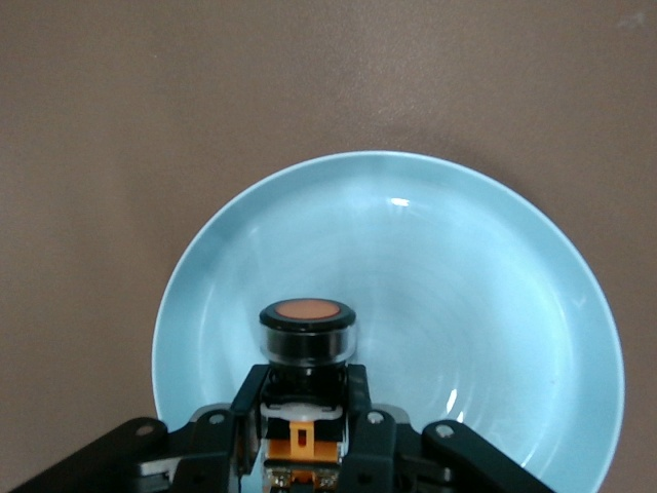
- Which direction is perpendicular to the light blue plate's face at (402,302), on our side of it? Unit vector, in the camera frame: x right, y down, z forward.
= x=-0.13, y=0.09, z=-0.99
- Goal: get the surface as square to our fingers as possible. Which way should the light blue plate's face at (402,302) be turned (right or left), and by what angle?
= turn it 7 degrees right
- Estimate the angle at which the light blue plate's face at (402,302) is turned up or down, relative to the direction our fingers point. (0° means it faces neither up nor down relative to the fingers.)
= 1 degree down
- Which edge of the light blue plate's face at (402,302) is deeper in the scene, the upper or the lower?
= the lower edge
